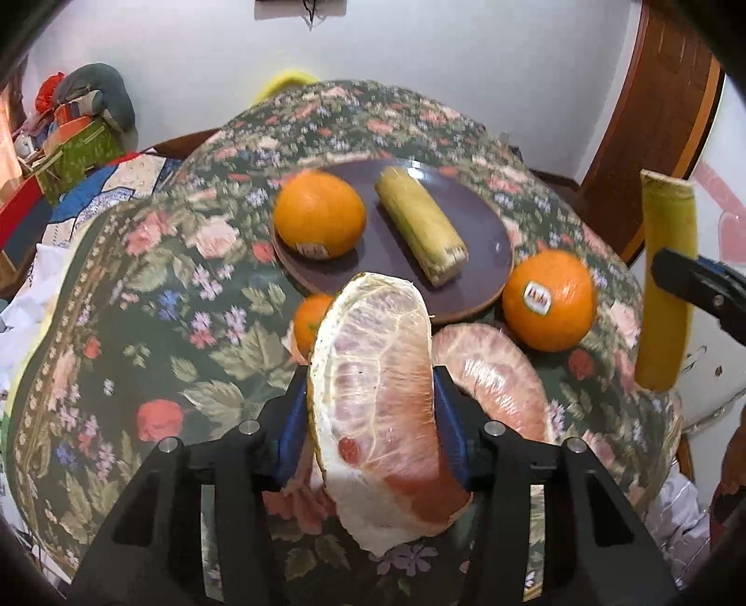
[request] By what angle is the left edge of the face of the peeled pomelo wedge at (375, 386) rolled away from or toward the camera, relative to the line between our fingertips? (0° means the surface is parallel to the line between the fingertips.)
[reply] 11 degrees toward.
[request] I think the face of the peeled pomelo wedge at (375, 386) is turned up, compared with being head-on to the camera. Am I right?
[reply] Yes.
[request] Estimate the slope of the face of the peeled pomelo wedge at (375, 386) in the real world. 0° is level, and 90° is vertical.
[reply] 8 degrees.
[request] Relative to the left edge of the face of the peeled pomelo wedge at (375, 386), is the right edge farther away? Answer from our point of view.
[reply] Yes.
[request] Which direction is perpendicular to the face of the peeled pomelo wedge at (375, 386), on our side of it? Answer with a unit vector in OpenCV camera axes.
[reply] (0.20, -0.52, -0.83)
